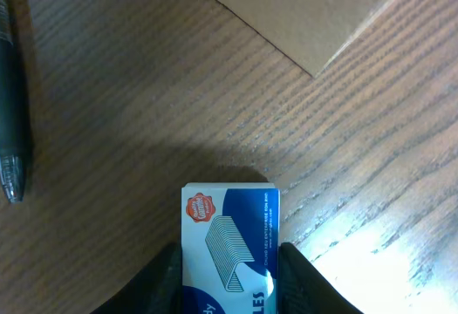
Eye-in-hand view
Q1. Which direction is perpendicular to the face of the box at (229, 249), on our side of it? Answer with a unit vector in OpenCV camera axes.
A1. (-0.04, -0.06, -1.00)

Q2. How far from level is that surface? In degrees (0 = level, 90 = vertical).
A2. 1 degree

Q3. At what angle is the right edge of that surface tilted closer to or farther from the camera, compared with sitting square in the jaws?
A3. Closer to the camera by 3 degrees

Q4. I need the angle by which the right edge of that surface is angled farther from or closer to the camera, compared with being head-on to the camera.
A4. Closer to the camera by 2 degrees

